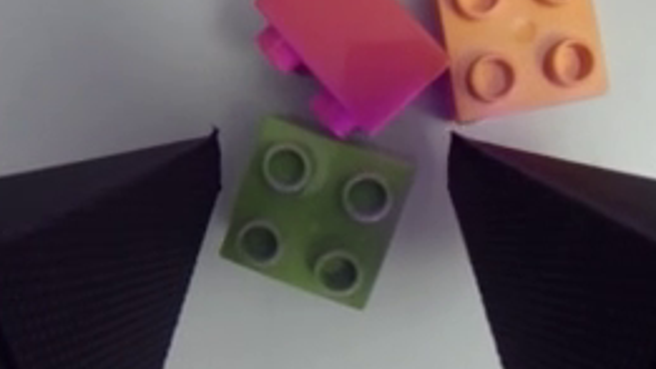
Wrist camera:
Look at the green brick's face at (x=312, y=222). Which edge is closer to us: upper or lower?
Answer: upper
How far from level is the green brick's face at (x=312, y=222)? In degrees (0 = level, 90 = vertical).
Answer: 1 deg
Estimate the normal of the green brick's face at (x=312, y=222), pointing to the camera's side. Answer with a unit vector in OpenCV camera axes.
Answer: [-0.12, 0.15, -0.98]
